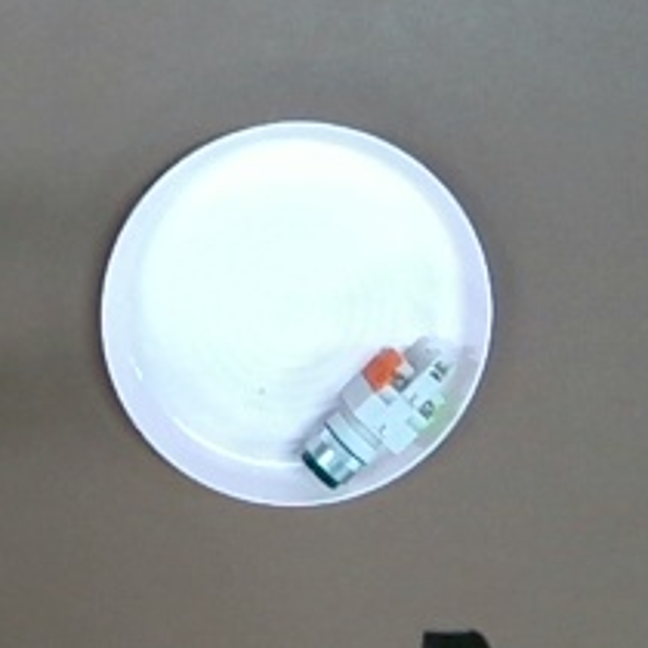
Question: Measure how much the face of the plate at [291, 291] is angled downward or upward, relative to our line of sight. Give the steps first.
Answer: Normal (right, down, forward): [0.13, 0.22, -0.97]
Result: 11° down.

